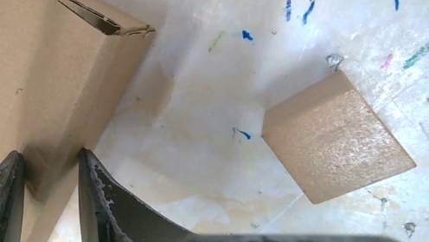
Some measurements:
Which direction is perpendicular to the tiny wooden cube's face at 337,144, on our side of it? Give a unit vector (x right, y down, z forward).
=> x=-0.15, y=0.28, z=-0.95
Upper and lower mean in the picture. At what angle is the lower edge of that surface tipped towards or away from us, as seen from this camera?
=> 19 degrees away
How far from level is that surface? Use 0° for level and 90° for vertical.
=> 1 degree
